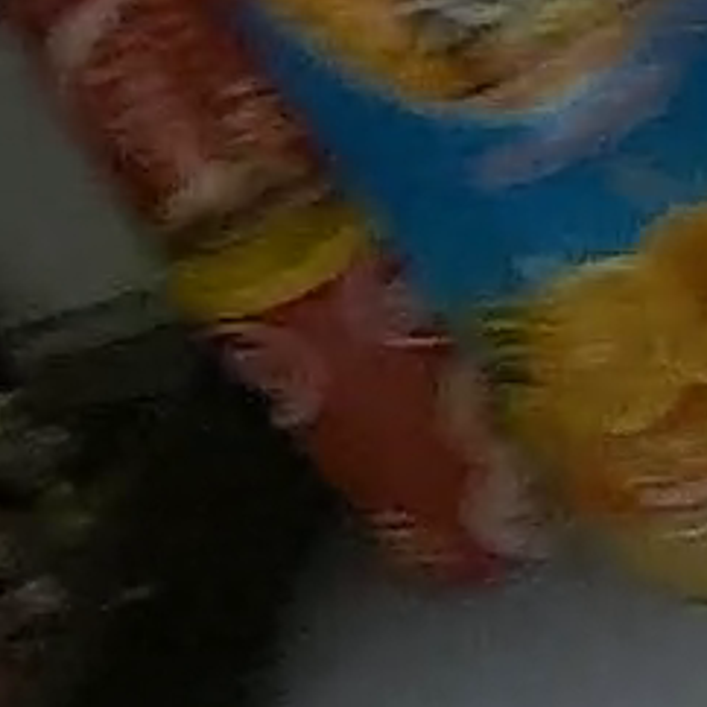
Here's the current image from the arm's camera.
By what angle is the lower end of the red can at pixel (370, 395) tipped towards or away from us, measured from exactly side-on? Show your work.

Ends: lower (502, 579); upper (241, 210)
Axis, upper to lower (right, down, forward): [0.52, 0.72, 0.46]
Result: away by 29 degrees

